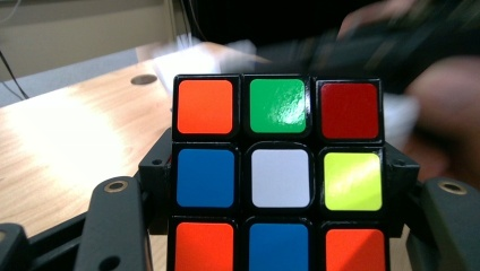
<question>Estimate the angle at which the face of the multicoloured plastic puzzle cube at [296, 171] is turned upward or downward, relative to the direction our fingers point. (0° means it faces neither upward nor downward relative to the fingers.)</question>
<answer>up by 19 deg</answer>
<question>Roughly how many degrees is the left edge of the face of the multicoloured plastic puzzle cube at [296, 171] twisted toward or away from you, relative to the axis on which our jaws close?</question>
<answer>away by 4 deg</answer>
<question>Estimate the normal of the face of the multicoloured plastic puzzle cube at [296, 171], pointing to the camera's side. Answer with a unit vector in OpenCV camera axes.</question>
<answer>(-0.08, -0.02, -1.00)</answer>
